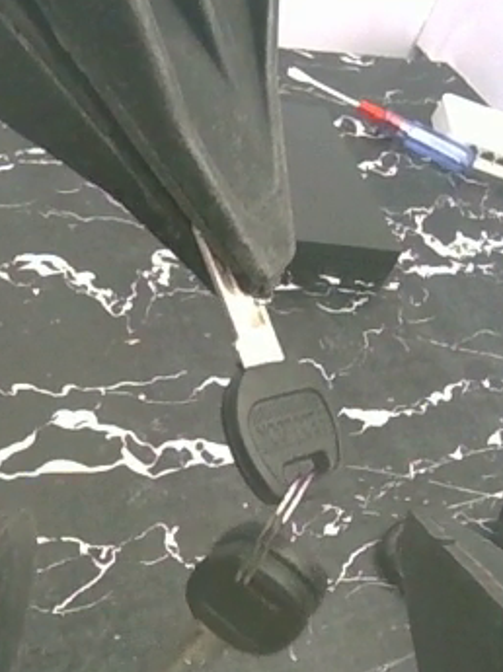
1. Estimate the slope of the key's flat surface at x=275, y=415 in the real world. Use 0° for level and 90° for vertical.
21°
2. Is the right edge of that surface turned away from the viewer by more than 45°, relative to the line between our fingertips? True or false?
false
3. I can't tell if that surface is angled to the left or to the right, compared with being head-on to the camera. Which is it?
right
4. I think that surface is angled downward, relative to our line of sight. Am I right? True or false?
false
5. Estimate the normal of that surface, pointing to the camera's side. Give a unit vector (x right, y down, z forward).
[0.58, -0.41, -0.70]
